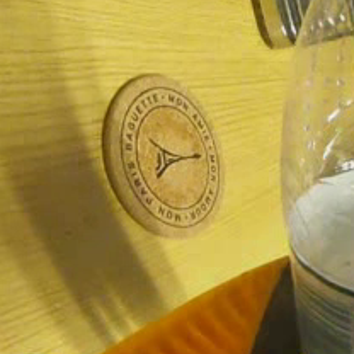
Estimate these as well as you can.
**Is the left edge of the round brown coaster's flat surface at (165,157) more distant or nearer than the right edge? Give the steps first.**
Normal (right, down, forward): (0.75, -0.19, -0.63)
Result: Nearer

